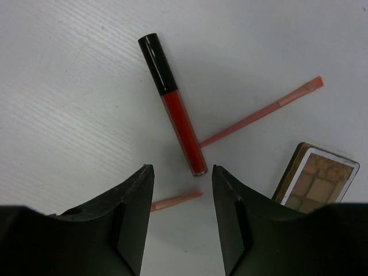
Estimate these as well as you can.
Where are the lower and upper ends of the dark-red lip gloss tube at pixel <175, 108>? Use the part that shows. <201, 176> and <146, 35>
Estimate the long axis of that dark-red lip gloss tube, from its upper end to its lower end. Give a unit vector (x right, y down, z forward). x=0.35, y=0.88, z=0.32
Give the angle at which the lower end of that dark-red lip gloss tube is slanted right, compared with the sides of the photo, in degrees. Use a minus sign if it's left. 21
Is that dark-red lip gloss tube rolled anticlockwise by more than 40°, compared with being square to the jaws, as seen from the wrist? No.
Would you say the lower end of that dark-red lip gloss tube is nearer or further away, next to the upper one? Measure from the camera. Further away.
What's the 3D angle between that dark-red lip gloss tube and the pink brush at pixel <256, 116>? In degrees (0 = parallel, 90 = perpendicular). 83°.
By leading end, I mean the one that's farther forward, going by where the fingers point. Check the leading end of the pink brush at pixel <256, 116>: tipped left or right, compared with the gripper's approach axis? Right.
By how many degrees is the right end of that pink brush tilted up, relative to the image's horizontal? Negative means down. 28
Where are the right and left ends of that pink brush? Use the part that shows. <322, 80> and <200, 146>
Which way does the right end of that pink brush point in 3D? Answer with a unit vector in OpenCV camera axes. x=0.88, y=-0.47, z=-0.04
